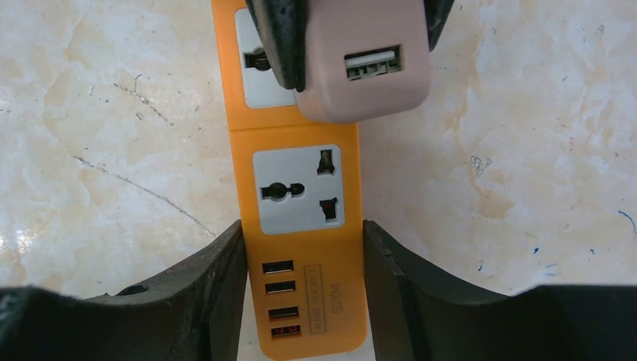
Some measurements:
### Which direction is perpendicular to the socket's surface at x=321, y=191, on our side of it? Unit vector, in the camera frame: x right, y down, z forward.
[0.12, 0.21, -0.97]

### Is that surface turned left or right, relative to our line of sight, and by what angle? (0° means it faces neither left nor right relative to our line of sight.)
Right by 7°

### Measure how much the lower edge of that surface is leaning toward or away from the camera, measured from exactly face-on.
Away from the camera by 14°

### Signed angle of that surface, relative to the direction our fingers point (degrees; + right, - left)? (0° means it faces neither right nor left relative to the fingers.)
8

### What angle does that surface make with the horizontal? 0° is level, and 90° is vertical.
5°

